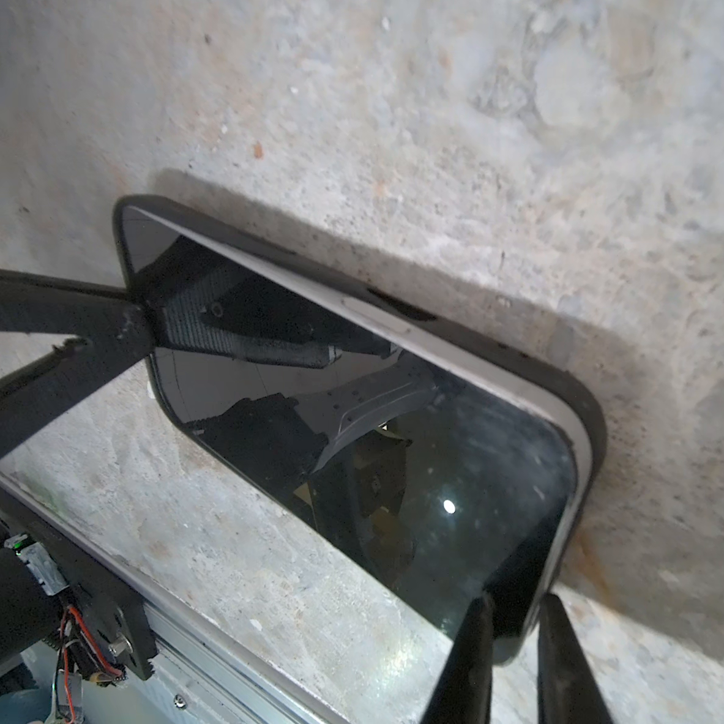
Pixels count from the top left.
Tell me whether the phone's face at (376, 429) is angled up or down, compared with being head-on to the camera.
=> down
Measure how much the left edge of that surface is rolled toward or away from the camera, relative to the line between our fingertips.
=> away from the camera by 27 deg
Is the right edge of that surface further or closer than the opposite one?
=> closer
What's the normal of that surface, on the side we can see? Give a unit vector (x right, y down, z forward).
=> [-0.70, 0.31, -0.64]
